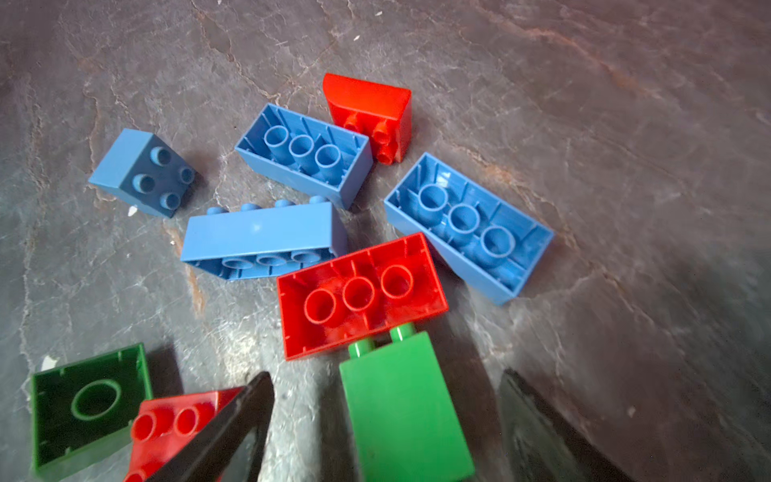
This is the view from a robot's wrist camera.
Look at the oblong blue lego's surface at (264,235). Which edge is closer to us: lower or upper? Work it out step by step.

Normal (right, down, forward): (-0.09, -0.34, -0.94)
Result: lower

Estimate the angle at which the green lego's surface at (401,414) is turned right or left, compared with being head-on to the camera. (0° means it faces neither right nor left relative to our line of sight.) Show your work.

Normal (right, down, forward): (-0.11, -0.35, -0.93)
Result: left by 3 degrees

